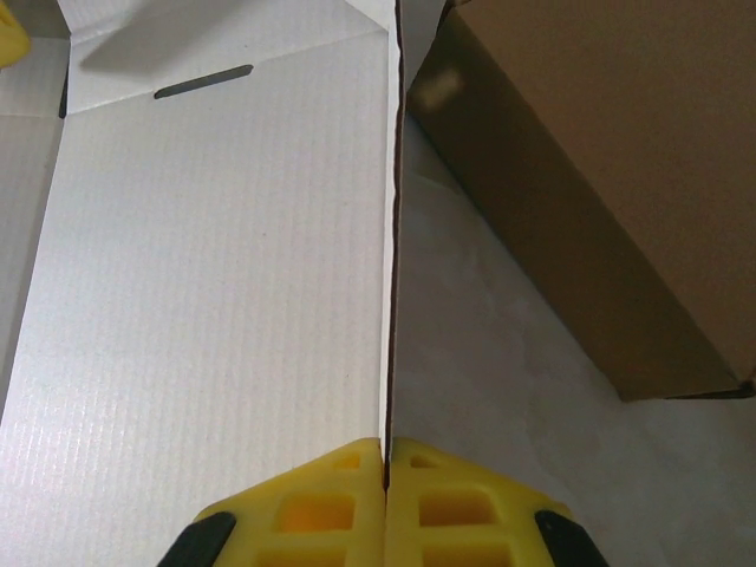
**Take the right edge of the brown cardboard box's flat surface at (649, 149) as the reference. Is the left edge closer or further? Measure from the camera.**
closer

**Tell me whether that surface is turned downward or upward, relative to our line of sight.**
up

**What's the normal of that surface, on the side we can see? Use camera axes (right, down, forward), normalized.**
[0.11, -0.25, -0.96]

